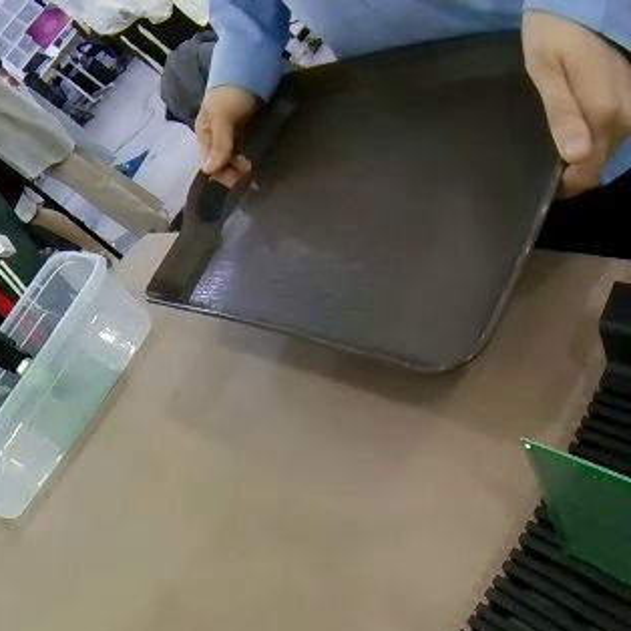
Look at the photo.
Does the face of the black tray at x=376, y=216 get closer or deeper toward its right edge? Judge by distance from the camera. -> closer
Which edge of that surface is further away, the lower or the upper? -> the upper edge
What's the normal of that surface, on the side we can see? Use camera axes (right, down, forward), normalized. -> (-0.61, -0.54, -0.57)
